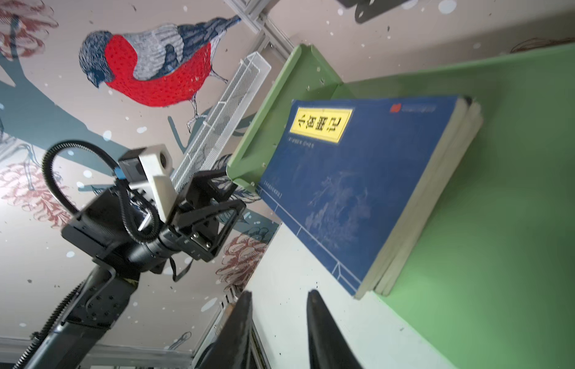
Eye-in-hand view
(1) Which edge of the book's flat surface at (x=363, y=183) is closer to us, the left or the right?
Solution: right
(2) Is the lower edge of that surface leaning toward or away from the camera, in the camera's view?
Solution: toward
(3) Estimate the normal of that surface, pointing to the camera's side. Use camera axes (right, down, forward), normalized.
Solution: (-0.75, -0.36, -0.55)
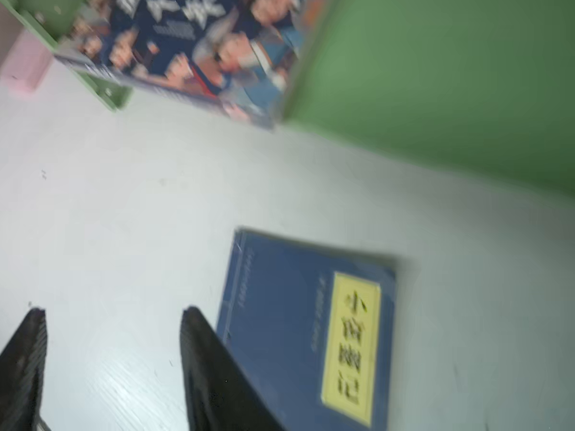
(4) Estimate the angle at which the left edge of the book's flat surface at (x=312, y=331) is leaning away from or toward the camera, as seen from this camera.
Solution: away by 4 degrees
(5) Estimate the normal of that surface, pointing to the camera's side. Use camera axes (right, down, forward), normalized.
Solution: (-0.11, -0.21, -0.97)
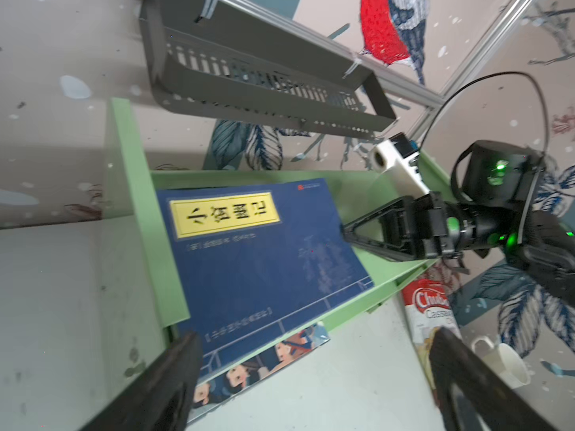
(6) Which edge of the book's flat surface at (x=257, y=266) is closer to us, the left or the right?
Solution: left
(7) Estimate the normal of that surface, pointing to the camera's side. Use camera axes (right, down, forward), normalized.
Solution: (0.48, -0.54, -0.69)
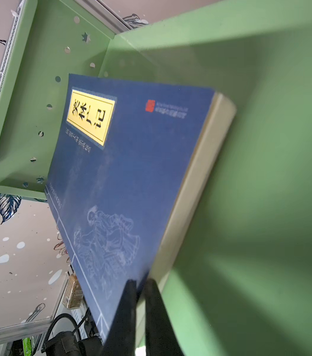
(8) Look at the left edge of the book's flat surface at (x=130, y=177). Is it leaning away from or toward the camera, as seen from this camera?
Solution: away
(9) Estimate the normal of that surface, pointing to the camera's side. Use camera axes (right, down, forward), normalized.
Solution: (-0.73, -0.15, -0.67)
